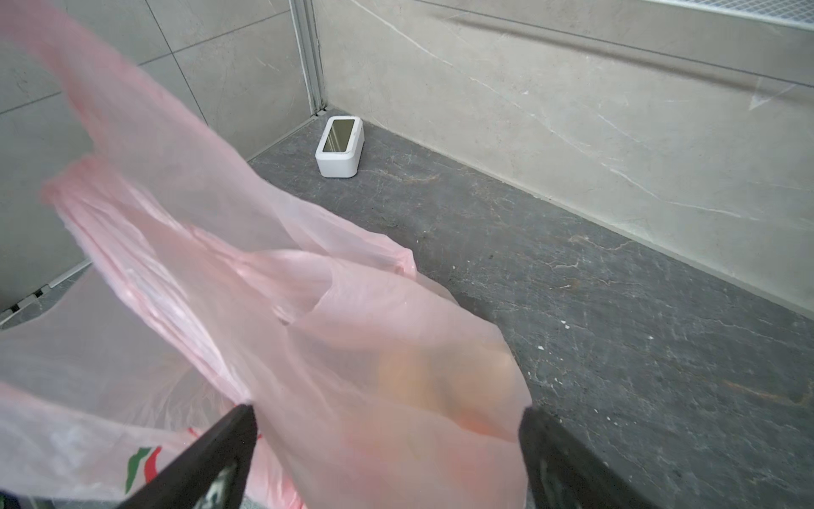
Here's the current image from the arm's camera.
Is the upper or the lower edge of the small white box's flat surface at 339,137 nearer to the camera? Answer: lower
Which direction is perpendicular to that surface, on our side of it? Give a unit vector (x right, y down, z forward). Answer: (-0.01, -0.59, -0.80)
